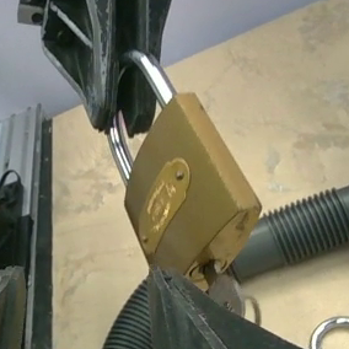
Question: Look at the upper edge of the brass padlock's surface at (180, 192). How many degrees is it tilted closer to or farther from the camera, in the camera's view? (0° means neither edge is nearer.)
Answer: Closer by 4°

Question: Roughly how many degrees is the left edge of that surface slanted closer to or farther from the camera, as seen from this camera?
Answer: Farther by 53°

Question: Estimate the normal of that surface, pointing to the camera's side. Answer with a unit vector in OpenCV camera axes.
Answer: (-0.80, 0.02, -0.60)

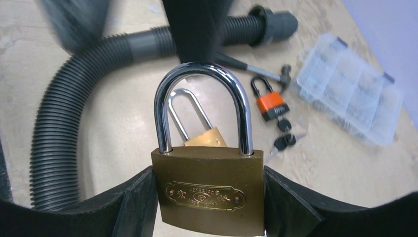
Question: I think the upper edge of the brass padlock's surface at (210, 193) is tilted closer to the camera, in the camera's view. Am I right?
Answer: Yes

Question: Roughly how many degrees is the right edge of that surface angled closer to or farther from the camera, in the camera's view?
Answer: Closer by 16°

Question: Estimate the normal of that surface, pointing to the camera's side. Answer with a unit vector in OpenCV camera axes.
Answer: (-0.24, 0.19, -0.95)

